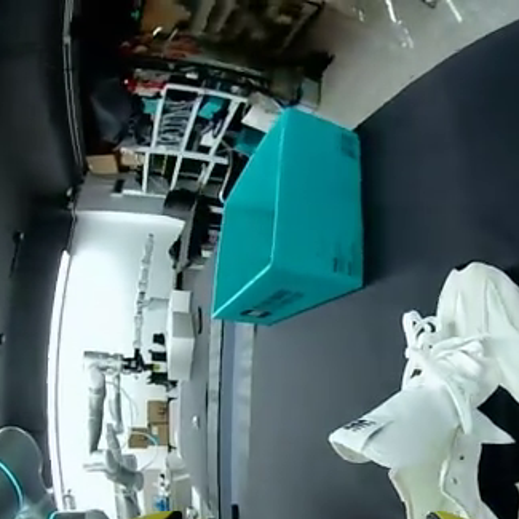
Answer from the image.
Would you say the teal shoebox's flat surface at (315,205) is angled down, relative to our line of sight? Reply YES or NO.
NO

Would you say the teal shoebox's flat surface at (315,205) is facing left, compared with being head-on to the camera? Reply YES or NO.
NO

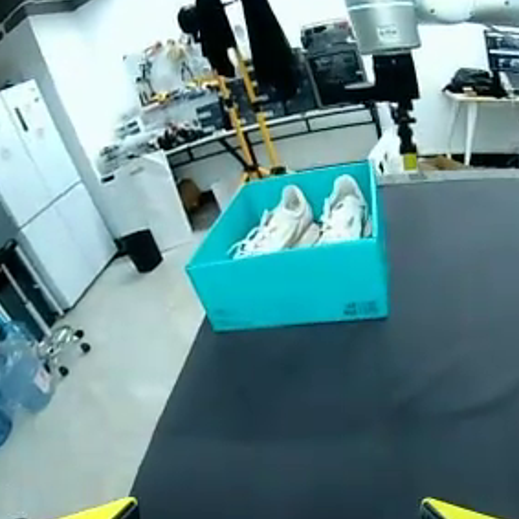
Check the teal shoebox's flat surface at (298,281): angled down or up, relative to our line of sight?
down

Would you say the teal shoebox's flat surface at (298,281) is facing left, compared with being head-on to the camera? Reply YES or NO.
YES

